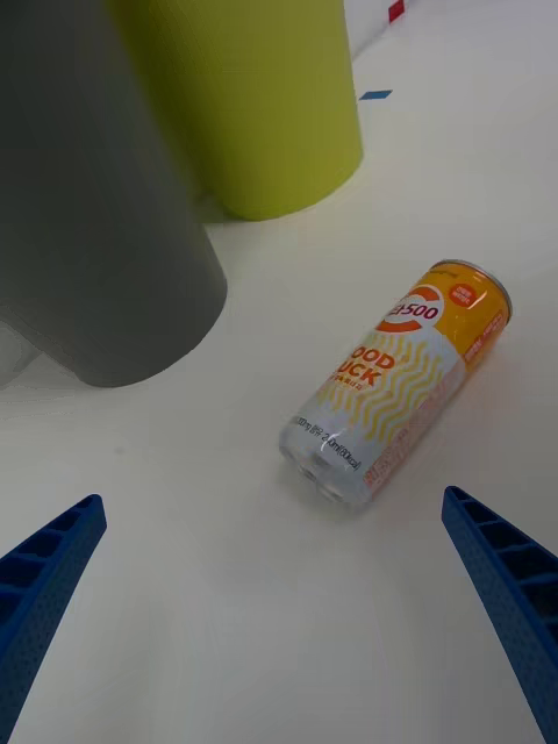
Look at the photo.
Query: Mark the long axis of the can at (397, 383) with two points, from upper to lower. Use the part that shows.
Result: (486, 272) and (315, 486)
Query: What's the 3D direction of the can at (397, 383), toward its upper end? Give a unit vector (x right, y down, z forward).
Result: [0.65, -0.71, 0.27]
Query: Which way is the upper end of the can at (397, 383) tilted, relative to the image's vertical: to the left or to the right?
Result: to the right
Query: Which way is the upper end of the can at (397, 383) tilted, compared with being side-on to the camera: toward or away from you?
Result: away from me
